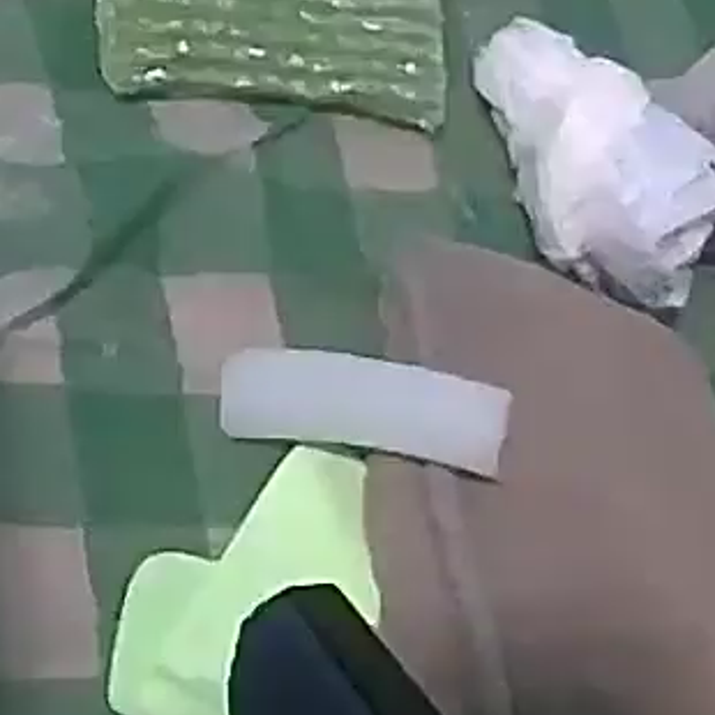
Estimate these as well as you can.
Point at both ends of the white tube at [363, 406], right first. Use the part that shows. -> [506, 428] and [218, 383]
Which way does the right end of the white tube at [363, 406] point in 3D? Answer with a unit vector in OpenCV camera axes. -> x=0.97, y=0.15, z=-0.19
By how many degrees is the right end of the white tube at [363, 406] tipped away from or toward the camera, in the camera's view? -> Toward by 10°.
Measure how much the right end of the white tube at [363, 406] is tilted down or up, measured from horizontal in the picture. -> Down by 9°.
